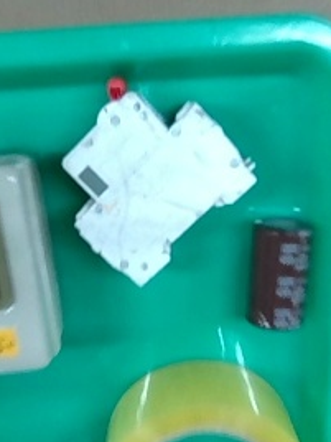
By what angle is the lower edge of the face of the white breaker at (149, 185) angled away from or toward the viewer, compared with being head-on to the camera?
away from the viewer by 3 degrees
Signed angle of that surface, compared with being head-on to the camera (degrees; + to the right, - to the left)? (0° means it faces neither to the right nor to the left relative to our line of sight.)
0
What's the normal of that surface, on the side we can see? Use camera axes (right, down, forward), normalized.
[0.02, 0.11, -0.99]
